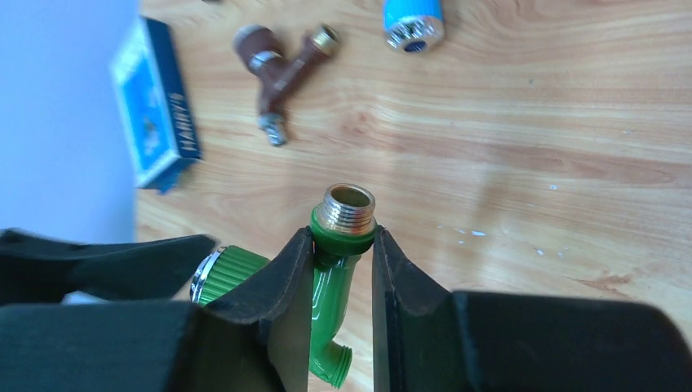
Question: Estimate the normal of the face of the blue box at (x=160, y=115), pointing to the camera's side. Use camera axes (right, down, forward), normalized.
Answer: x=-0.60, y=0.09, z=-0.79

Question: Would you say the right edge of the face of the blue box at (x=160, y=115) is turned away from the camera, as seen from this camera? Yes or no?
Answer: No

